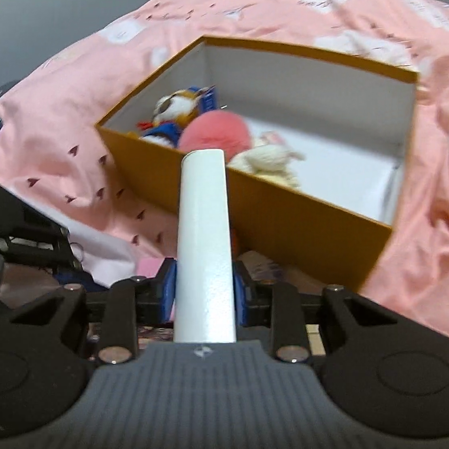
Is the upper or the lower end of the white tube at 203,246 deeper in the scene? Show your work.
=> Ends: upper 203,149; lower 203,343
Axis, lower to upper (right, down, forward): (-0.04, -0.81, 0.58)
Result: Upper.
